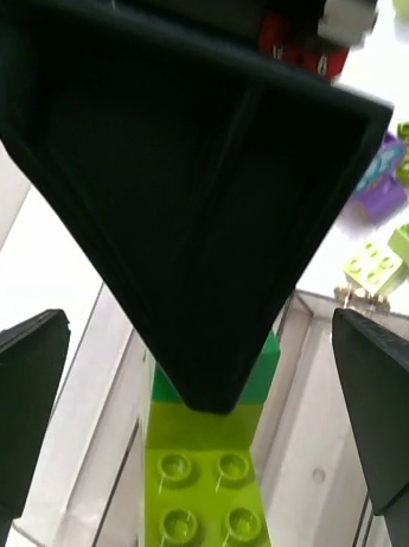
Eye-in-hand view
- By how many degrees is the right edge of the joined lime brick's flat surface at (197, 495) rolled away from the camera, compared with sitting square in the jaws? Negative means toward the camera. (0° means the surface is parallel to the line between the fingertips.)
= 7
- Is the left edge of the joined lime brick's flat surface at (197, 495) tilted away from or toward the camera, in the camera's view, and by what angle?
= toward the camera by 6 degrees
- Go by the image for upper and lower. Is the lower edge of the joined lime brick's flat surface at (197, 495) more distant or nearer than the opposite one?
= nearer
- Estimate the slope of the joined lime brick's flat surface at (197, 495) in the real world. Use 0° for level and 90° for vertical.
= 46 degrees
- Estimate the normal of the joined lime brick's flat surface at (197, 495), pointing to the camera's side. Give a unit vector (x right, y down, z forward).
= [0.10, -0.82, -0.57]
